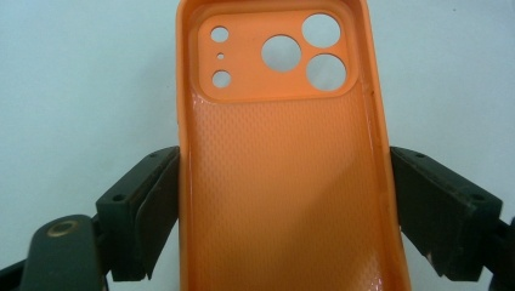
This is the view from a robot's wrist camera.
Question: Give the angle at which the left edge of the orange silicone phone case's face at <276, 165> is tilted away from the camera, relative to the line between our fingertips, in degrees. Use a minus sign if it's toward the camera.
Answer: 0

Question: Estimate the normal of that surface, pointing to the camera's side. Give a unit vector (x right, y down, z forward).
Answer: (0.00, -0.18, -0.98)

